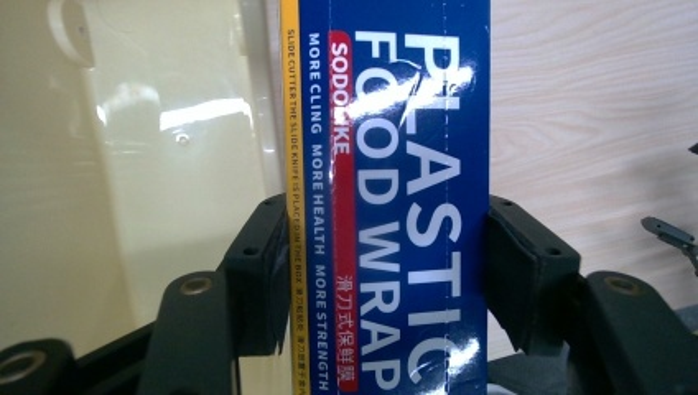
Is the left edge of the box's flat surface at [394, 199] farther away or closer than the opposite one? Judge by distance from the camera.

Closer

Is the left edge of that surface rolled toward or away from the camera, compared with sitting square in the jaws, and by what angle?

6° toward the camera

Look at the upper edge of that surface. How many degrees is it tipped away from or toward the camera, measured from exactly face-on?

4° toward the camera

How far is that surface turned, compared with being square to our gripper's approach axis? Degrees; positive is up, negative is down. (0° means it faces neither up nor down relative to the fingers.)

14

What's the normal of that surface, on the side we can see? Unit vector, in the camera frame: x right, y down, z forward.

(0.11, 0.05, -0.99)

